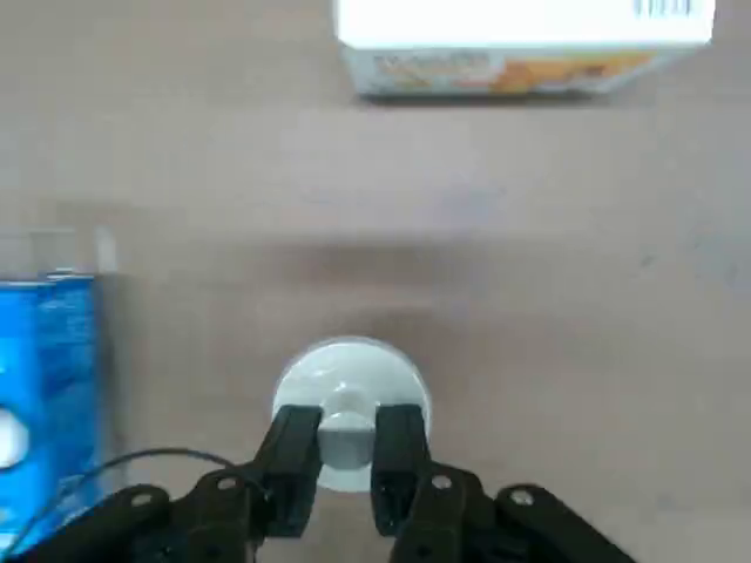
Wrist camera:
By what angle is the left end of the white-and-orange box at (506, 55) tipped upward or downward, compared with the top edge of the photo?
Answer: 3° down.
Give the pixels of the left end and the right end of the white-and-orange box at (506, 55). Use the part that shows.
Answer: (338, 63) and (709, 44)
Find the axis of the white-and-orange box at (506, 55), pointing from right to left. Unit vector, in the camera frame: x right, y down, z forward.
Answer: x=-0.99, y=0.00, z=0.12
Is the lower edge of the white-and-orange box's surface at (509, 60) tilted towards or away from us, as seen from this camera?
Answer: Away.
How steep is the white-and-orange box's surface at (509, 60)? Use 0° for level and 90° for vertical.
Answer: 90°.
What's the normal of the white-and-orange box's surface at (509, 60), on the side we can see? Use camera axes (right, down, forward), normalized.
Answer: x=0.01, y=0.99, z=0.15
